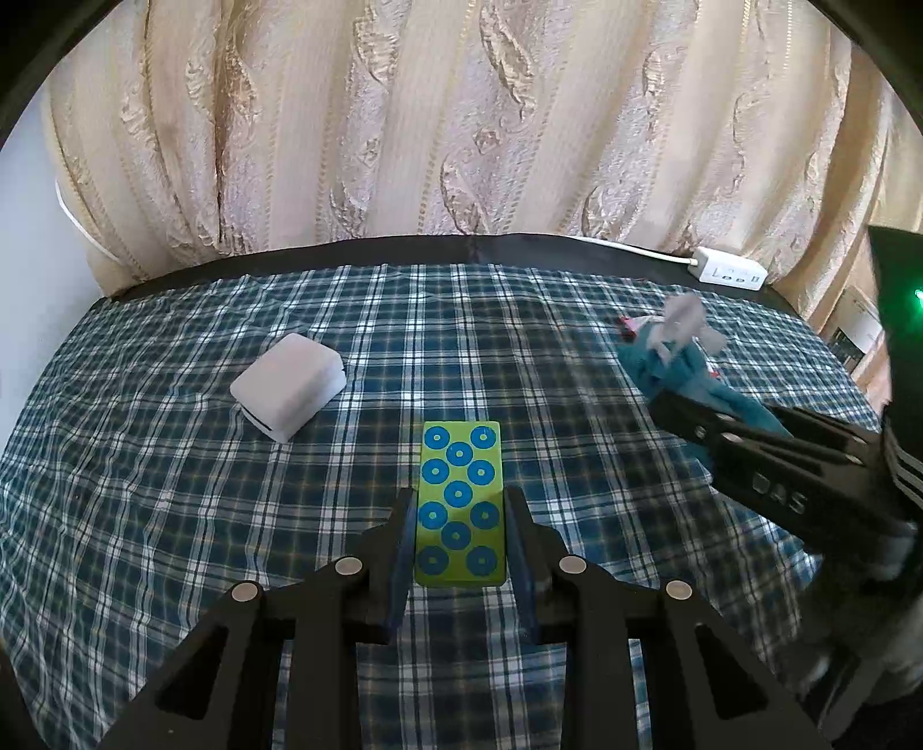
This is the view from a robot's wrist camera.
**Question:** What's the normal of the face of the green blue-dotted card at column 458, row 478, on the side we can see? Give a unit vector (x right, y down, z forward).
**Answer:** (0.02, -0.62, -0.78)

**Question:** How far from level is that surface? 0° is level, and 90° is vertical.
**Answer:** 8°

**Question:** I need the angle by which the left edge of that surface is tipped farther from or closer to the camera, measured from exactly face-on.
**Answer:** 1° closer to the camera

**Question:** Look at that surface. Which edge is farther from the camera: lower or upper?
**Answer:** The upper edge

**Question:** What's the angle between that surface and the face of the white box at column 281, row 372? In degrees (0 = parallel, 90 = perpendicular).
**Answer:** 7°

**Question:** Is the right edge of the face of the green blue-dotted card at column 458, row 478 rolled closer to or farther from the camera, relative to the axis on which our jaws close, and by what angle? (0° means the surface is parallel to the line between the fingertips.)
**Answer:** 1° farther from the camera

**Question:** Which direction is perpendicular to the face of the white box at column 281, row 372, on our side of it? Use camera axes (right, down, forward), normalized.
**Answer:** (0.13, -0.65, -0.75)

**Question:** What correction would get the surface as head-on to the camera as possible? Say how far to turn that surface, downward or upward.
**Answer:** Turn it 43° downward

